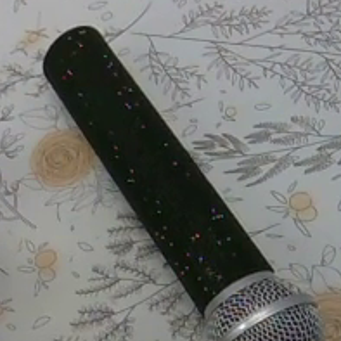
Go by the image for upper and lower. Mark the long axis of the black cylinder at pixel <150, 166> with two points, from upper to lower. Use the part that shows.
<60, 36> and <236, 292>

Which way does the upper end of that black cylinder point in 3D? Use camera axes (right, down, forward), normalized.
(-0.51, -0.72, 0.47)

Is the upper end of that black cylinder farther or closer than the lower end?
Farther.

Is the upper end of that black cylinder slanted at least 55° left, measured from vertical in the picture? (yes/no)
No.

